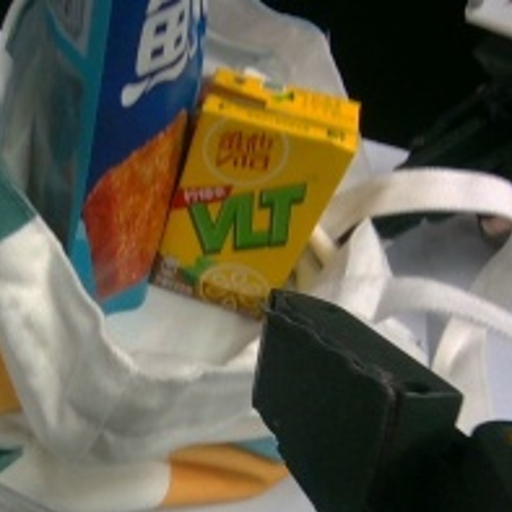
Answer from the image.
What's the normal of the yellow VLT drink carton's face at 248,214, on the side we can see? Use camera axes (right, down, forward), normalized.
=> (-0.11, 0.61, -0.78)
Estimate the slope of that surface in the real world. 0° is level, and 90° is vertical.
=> 89°
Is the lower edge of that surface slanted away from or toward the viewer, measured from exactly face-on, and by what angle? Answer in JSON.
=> {"direction": "away", "degrees": 34}
